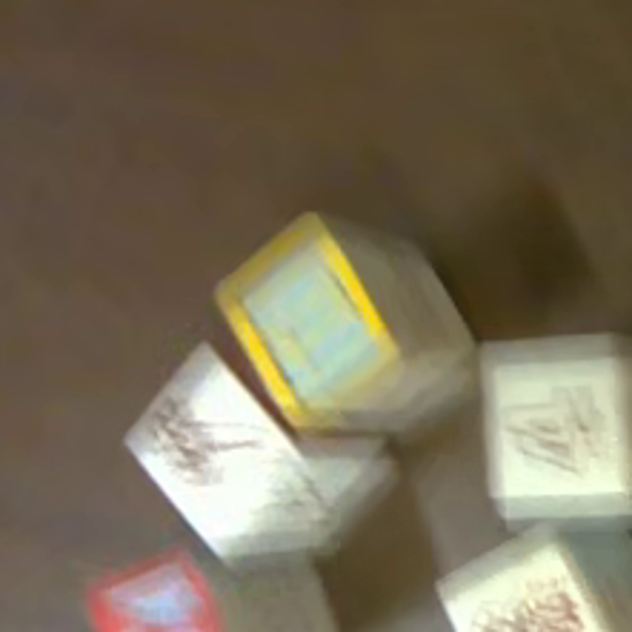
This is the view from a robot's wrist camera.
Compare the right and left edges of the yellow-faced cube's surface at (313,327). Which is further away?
left

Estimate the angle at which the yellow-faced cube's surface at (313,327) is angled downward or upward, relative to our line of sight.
6 degrees up

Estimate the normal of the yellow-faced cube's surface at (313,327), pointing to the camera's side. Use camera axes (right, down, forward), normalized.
x=-0.67, y=-0.08, z=-0.74

